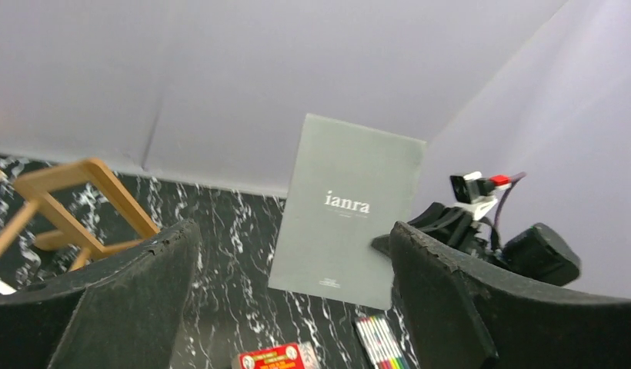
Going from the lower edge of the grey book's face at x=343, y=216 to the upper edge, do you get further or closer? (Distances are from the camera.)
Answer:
Closer
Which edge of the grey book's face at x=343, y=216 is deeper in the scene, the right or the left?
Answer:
The right edge
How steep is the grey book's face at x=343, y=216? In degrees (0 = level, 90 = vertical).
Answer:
58 degrees
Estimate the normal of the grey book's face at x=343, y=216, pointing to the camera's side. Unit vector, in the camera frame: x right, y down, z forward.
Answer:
[0.10, 0.07, -0.99]
